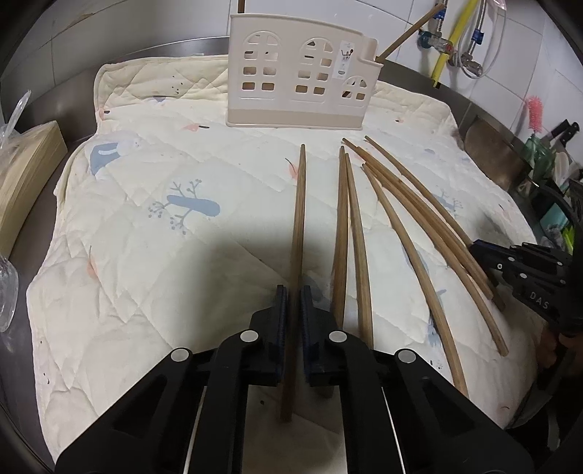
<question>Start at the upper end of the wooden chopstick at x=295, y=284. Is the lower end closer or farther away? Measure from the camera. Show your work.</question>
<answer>Ends: lower x=286, y=421; upper x=303, y=144
Axis, upper to lower (right, down, forward): (-0.06, 0.79, -0.61)
Result: closer</answer>
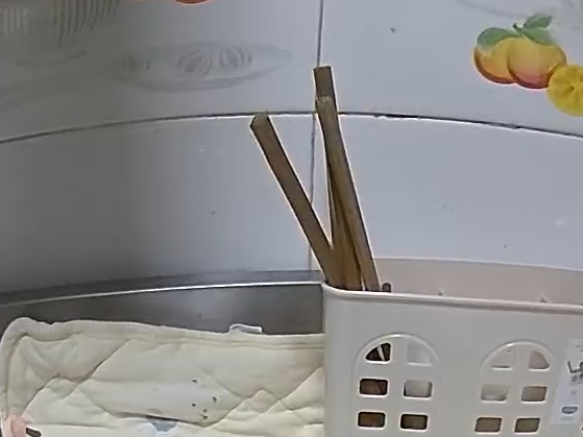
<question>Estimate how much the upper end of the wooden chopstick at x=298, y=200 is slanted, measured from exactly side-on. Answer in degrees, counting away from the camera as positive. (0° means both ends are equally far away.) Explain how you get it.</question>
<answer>Ends: upper x=256, y=115; lower x=340, y=286
Axis, lower to upper (right, down, forward): (-0.41, -0.82, -0.41)
Result: -24</answer>
